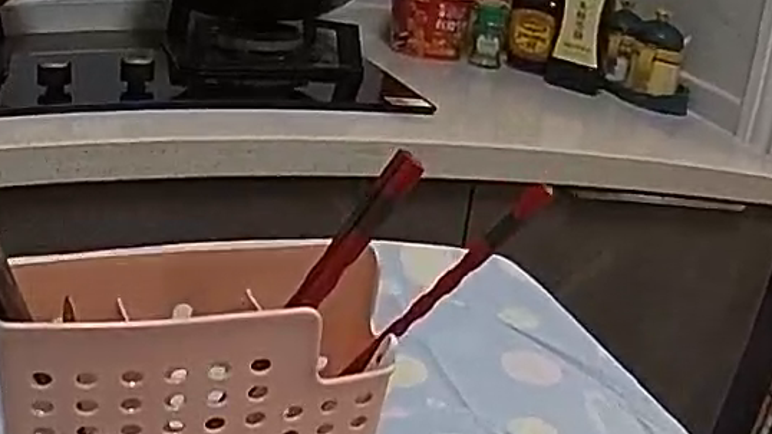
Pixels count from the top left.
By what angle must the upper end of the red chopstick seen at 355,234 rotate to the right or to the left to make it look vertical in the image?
turn it 37 degrees left
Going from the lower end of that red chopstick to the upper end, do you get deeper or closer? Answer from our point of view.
closer
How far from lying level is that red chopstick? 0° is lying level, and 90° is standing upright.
63 degrees
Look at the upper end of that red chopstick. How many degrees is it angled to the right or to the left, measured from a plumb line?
27 degrees right
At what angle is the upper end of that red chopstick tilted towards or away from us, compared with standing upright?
6 degrees away
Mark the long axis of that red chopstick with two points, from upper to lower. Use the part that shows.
413,155 and 296,313
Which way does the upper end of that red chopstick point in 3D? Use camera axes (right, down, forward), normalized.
x=0.59, y=-0.78, z=-0.22
